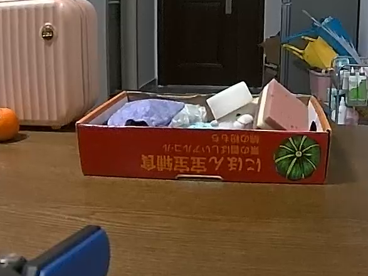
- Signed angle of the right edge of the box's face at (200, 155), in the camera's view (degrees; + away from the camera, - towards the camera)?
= -8
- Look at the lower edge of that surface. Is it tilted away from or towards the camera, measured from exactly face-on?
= Away.
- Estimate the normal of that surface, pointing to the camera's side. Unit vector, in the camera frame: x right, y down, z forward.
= x=-0.17, y=0.33, z=-0.93
